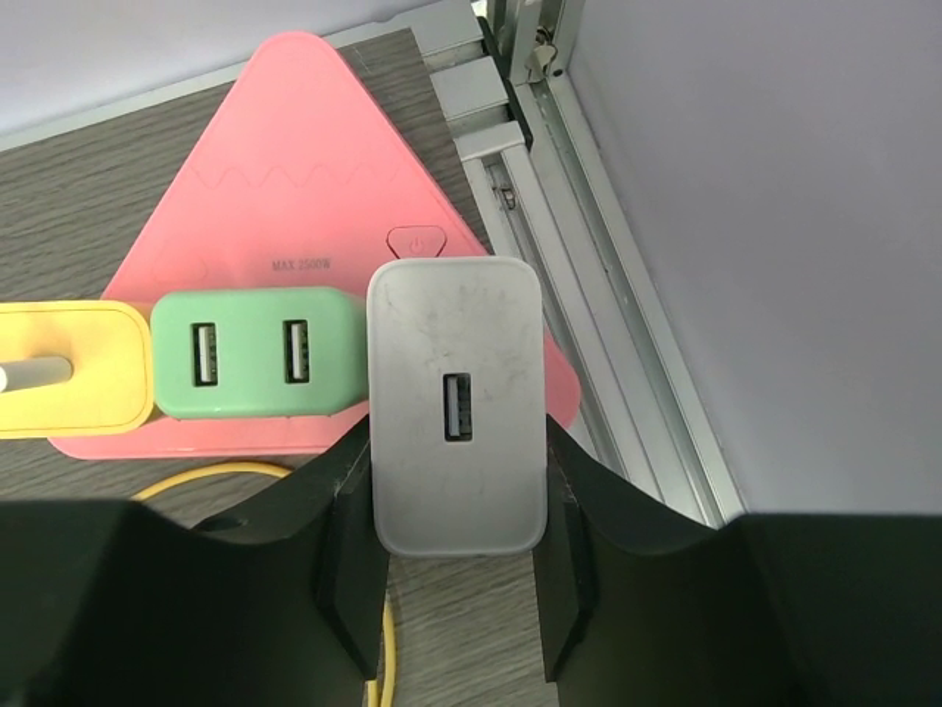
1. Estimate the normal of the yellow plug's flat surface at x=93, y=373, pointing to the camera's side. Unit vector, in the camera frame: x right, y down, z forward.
[0.00, 0.03, -1.00]
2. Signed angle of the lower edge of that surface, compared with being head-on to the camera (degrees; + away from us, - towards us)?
4
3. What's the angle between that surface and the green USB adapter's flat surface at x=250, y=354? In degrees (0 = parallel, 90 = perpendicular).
3 degrees.
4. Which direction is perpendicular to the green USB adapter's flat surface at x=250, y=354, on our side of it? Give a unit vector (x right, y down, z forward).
[0.02, -0.02, -1.00]
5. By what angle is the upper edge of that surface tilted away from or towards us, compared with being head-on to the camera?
1 degree away.
